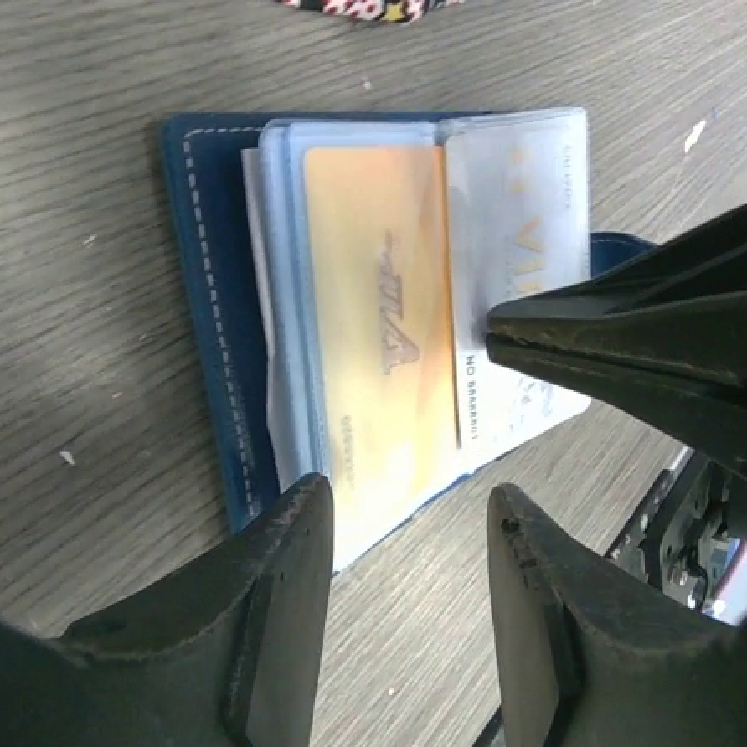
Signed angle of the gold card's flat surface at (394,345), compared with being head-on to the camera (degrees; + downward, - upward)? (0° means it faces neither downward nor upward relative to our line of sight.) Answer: 9
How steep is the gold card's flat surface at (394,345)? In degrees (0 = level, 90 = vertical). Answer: 4°
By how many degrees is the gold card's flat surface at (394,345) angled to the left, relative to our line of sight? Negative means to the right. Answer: -54
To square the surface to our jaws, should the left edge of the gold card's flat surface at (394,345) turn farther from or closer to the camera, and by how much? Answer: Turn it 56° farther from the camera
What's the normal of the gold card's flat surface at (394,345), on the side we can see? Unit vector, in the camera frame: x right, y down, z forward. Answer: [0.79, 0.12, -0.60]
